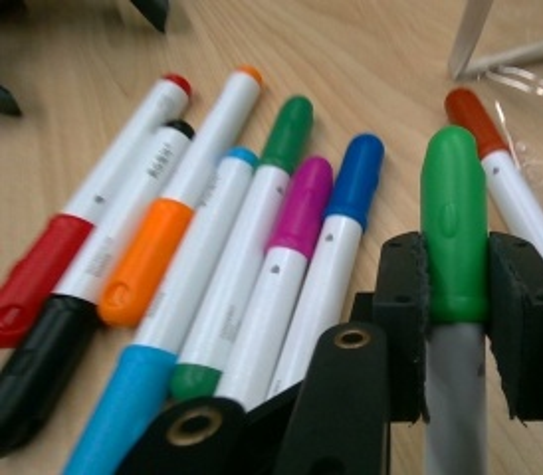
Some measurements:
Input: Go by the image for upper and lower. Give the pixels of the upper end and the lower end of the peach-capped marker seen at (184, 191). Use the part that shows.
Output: (255, 69) and (108, 323)
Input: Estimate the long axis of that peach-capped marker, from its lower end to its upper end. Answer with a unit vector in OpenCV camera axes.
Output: [0.30, -0.81, 0.51]
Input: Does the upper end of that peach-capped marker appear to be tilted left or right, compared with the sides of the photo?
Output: Right
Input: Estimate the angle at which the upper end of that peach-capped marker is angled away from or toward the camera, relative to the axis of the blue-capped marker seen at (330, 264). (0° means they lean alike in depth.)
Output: 5° away
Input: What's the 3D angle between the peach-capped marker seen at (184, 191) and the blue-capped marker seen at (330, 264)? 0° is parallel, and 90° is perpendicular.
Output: 5°
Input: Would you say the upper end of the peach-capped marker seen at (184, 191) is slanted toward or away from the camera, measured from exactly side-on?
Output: Away
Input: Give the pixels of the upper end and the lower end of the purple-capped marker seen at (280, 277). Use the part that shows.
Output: (320, 157) and (237, 408)
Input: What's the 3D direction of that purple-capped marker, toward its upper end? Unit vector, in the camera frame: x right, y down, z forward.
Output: [0.29, -0.84, 0.45]
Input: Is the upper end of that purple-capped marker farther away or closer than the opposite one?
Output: Farther away
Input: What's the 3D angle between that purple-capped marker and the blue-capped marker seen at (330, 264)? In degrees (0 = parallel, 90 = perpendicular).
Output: 3°
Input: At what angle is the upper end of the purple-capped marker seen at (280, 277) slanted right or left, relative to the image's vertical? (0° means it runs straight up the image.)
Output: 18° right
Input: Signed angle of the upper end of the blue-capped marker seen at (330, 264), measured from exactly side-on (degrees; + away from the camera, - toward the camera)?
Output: 28
